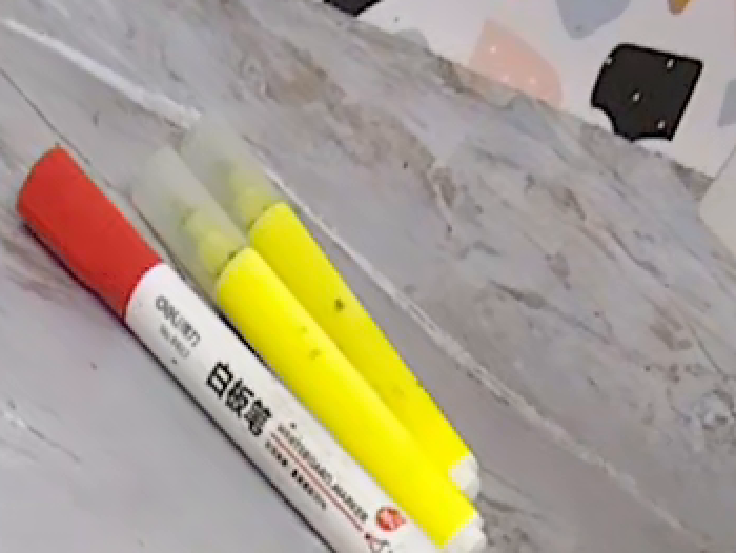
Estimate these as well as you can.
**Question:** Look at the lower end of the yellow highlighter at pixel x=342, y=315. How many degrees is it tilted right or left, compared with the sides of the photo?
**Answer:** 38° right

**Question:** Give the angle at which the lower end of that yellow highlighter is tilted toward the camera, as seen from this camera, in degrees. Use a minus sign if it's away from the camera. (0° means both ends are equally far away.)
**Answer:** 36

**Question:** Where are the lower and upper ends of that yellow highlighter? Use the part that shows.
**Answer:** x=478, y=488 and x=193, y=124

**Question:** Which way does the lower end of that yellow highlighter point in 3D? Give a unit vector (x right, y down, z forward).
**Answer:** x=0.58, y=0.57, z=-0.58

